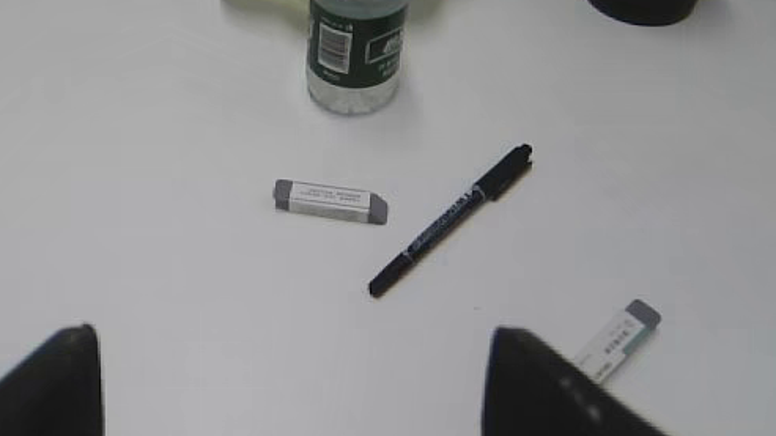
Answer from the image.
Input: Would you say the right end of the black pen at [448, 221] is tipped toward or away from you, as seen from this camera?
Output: Away from me.
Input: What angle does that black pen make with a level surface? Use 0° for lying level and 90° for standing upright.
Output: 1°.
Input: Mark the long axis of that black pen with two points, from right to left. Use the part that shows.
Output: [531, 148] and [369, 292]
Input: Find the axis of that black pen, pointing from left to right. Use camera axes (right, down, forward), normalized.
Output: (0.66, -0.57, 0.49)
